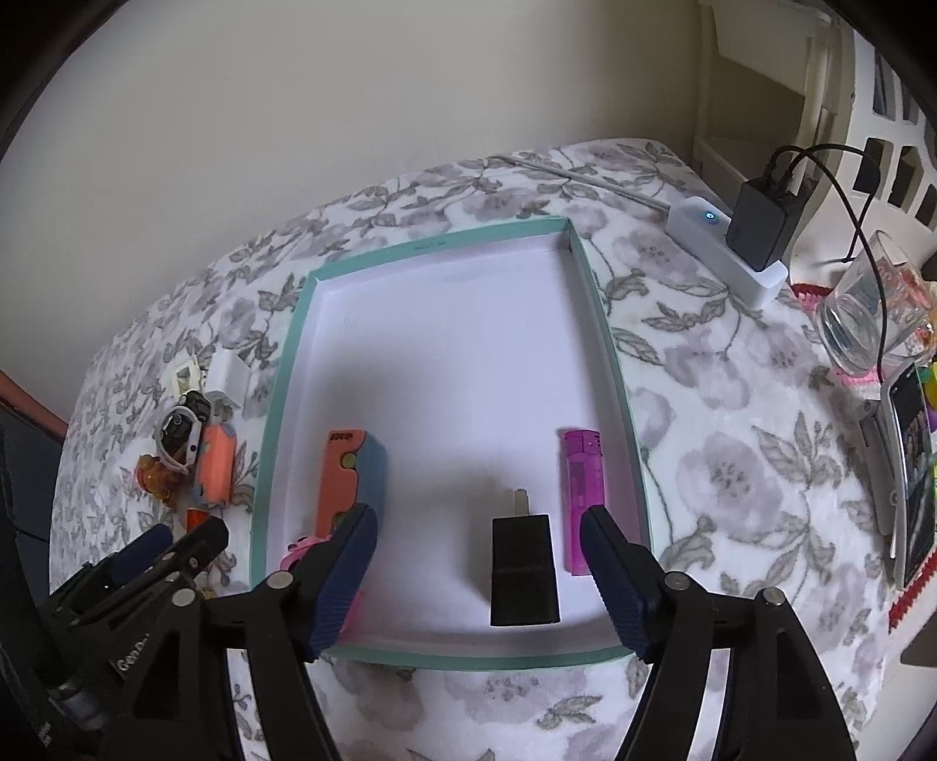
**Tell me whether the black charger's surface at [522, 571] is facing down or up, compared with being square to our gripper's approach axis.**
up

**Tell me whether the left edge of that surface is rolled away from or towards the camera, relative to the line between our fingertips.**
away

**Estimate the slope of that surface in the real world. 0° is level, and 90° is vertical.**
4 degrees

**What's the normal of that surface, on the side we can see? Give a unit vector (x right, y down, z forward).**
x=-0.21, y=-0.55, z=-0.81

